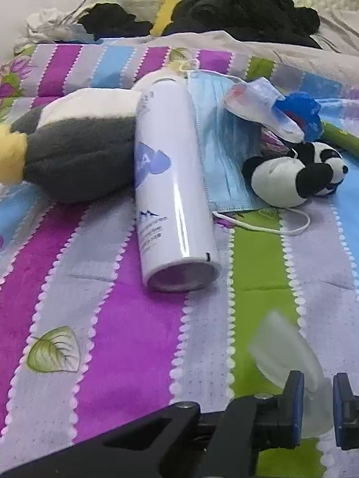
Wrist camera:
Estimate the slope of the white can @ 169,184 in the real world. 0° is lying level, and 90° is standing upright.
22 deg

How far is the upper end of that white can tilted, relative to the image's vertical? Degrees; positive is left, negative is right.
5

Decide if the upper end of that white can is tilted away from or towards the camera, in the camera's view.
away

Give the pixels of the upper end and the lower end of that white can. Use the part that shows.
165,75 and 182,293

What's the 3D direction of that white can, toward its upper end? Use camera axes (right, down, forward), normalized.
[-0.13, -0.86, 0.50]

